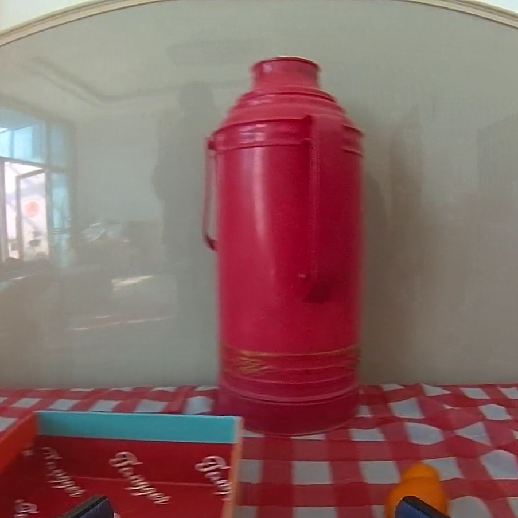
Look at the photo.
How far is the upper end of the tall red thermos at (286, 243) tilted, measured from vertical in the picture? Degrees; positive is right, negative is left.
-2
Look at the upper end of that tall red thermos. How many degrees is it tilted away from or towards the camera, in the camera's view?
5 degrees towards
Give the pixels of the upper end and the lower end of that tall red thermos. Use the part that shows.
(275, 56) and (291, 433)
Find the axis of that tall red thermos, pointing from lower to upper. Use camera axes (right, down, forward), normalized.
x=-0.05, y=-0.99, z=-0.10
